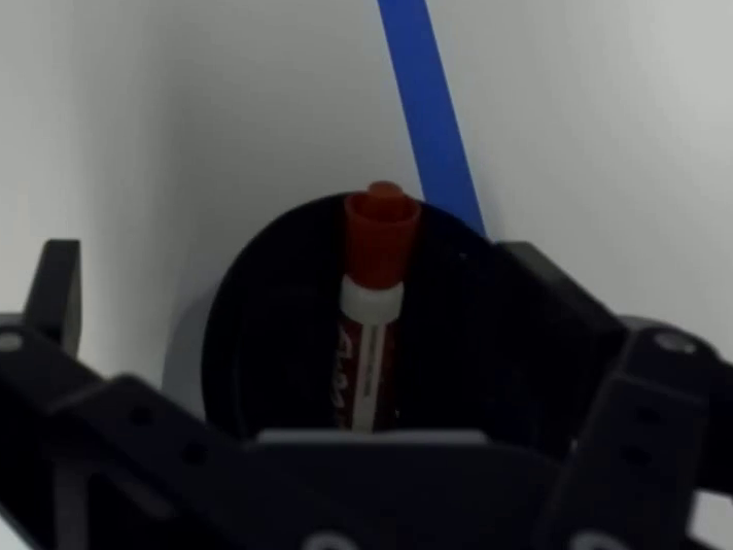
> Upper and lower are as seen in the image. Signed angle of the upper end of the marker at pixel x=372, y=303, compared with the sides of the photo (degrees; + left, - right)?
-8
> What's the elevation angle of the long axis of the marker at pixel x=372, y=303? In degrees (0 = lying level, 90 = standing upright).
48 deg
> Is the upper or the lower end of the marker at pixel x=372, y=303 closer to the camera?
Upper
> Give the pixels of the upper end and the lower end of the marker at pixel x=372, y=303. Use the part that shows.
x=388, y=181 and x=354, y=430
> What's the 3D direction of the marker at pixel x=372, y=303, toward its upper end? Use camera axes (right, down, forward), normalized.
x=0.11, y=-0.79, z=-0.60
